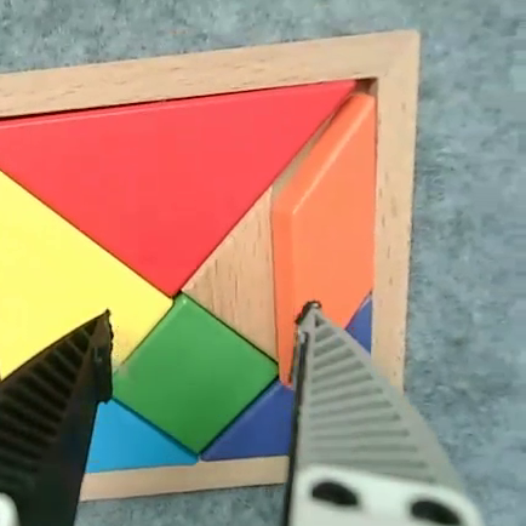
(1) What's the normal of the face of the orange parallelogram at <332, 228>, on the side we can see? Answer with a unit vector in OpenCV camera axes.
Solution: [0.33, 0.28, -0.90]
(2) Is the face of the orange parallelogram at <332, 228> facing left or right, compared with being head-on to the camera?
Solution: right
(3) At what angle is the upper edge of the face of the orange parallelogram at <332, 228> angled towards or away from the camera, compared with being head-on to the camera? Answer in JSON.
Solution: {"direction": "towards", "degrees": 14}
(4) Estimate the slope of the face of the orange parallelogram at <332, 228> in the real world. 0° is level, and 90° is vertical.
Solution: 7 degrees
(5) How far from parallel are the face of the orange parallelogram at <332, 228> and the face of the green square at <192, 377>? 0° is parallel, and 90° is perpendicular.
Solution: 9 degrees
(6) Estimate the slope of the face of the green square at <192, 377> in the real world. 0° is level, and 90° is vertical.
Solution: 3 degrees
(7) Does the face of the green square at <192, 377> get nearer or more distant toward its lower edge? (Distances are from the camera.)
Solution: more distant
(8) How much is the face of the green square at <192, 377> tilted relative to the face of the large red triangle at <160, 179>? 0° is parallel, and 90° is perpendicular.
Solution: 5 degrees
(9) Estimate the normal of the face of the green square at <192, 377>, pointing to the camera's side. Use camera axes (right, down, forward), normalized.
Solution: [0.19, 0.36, -0.91]
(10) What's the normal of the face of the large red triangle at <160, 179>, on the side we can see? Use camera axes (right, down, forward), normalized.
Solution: [0.22, 0.28, -0.93]
